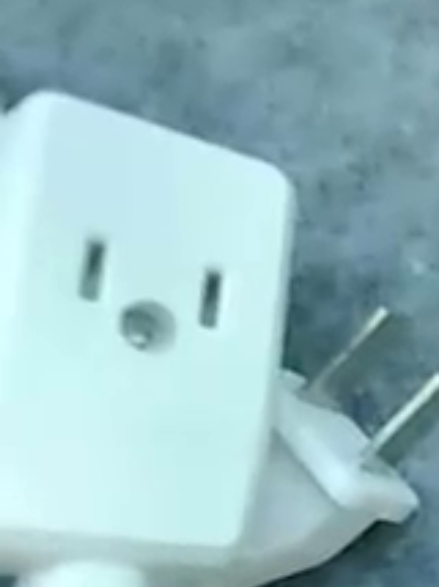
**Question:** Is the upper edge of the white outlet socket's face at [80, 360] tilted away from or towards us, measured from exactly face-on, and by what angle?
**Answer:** 10° away

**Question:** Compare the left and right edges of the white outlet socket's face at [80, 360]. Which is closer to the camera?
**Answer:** left

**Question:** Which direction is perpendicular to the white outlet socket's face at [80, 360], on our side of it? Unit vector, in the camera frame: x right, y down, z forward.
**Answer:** x=0.34, y=-0.21, z=-0.92

